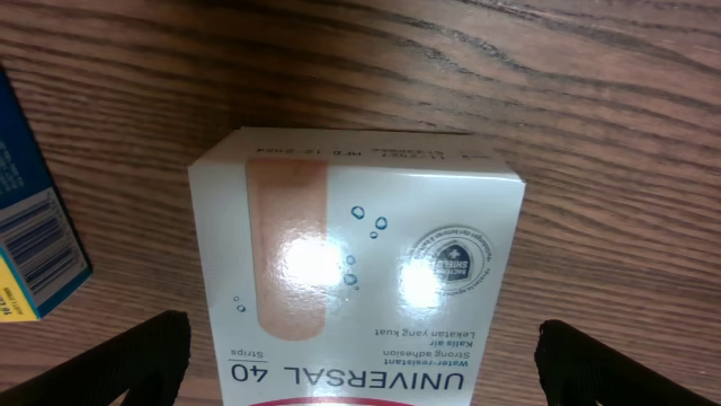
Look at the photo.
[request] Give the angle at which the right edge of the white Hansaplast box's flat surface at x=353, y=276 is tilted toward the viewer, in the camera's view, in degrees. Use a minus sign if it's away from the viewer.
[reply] 2
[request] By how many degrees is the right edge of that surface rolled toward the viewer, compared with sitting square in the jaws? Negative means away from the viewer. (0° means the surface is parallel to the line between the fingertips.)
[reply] 0
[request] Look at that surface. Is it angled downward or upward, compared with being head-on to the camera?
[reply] Down.
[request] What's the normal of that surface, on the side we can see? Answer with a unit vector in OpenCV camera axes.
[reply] (-0.01, 0.41, -0.91)
